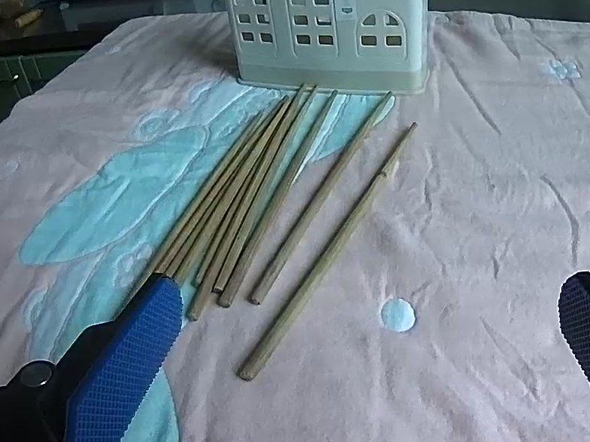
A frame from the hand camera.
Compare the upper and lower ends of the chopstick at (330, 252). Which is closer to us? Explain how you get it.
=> Ends: upper (416, 123); lower (243, 379)
Axis, lower to upper (right, down, forward): [0.52, -0.67, 0.53]
Result: lower
